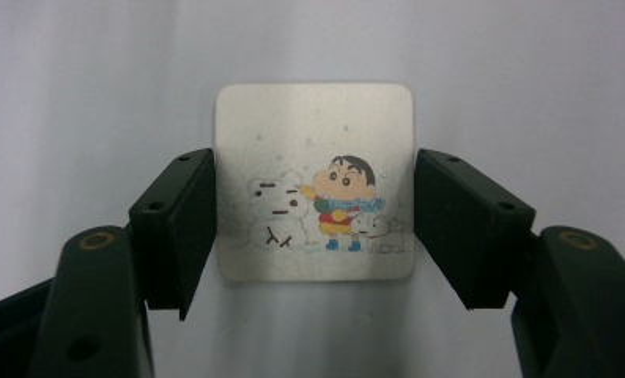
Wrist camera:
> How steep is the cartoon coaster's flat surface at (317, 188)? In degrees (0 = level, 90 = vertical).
1 degree
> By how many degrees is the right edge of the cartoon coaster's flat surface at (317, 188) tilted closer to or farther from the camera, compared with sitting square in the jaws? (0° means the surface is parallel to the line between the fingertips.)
0 degrees
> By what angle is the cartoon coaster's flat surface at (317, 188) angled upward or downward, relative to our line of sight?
1 degree downward
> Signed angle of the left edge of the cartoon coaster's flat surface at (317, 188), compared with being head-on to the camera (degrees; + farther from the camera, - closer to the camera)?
-5
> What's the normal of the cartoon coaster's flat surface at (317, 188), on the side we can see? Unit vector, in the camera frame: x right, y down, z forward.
(0.07, 0.02, -1.00)
